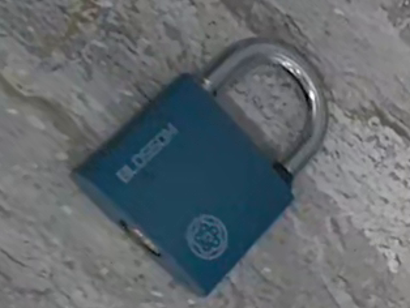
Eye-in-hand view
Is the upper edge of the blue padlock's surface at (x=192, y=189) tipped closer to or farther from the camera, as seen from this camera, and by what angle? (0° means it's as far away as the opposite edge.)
5 deg farther.
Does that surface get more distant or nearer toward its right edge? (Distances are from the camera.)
More distant.
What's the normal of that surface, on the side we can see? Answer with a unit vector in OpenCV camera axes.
x=0.34, y=-0.11, z=-0.93
